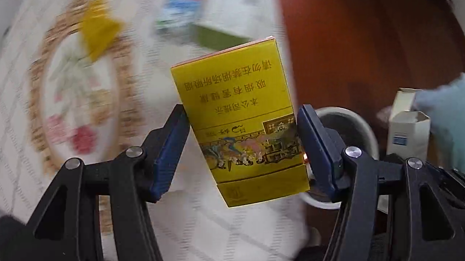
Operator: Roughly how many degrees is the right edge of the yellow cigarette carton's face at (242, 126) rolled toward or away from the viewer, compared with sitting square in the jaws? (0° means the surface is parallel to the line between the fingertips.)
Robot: 1 deg toward the viewer
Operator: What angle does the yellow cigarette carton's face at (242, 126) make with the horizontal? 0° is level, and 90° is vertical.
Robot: 35 deg
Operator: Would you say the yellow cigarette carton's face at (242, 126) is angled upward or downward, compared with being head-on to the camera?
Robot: Downward
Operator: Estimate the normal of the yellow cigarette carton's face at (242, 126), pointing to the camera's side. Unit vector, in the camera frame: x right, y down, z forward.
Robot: [-0.05, 0.43, -0.90]
